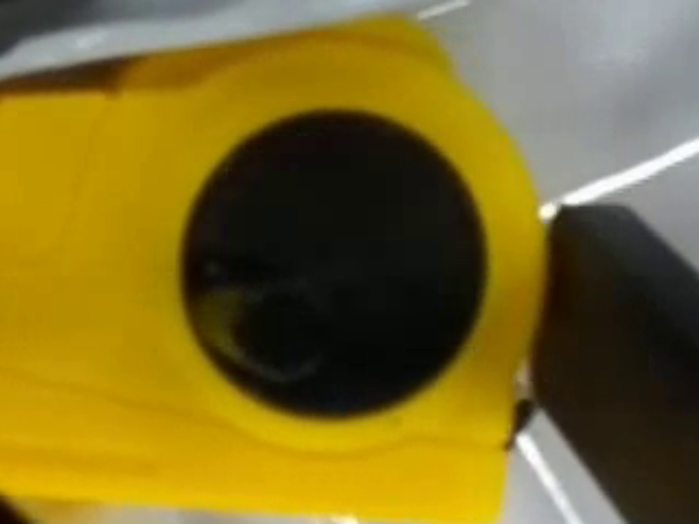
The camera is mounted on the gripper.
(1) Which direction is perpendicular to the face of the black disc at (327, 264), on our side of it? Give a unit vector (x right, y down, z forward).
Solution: [0.19, 0.20, -0.96]
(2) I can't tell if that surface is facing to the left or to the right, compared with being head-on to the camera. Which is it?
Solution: Right
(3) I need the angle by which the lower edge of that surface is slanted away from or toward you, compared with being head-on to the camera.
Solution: 12° away
